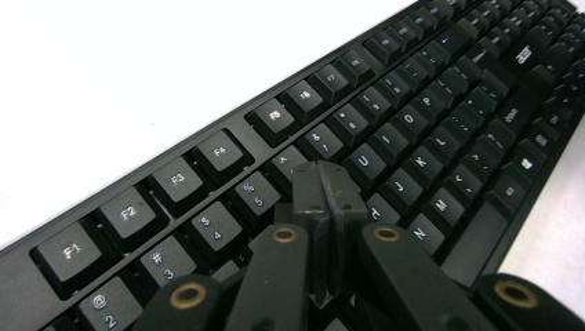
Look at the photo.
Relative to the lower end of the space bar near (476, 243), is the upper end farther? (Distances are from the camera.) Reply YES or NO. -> YES
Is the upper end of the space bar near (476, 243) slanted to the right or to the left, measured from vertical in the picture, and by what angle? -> 33 deg to the right
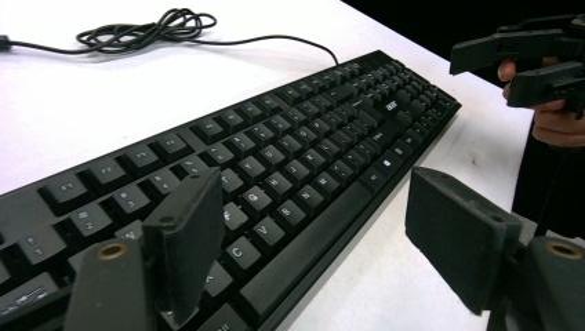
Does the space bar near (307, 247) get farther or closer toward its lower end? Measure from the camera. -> Closer
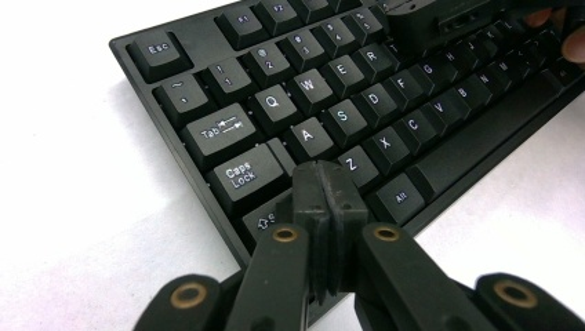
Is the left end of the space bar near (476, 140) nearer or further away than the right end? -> Nearer
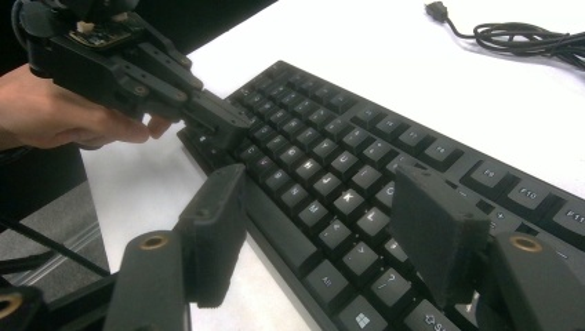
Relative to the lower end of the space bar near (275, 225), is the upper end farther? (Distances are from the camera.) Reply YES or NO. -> YES
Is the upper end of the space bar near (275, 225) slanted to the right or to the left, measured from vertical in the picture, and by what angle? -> 38 deg to the left
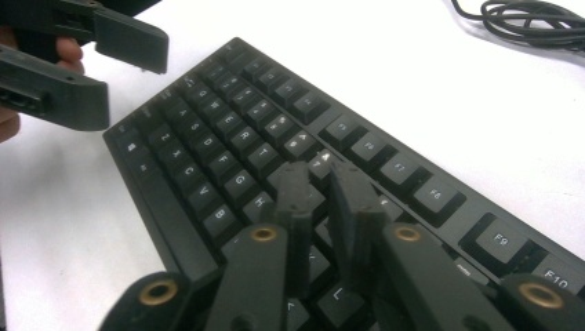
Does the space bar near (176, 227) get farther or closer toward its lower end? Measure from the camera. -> Closer
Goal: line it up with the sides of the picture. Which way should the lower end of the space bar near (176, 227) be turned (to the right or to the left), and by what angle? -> Turn it 31 deg to the left
